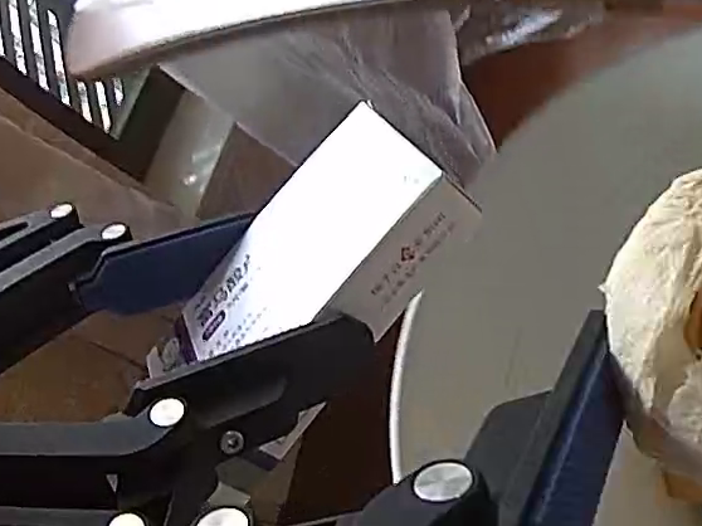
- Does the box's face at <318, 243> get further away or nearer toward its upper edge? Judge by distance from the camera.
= Further away.
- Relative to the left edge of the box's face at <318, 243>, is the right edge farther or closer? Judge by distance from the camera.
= Closer.
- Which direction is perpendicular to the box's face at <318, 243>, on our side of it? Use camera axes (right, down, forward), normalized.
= (-0.64, -0.49, -0.60)
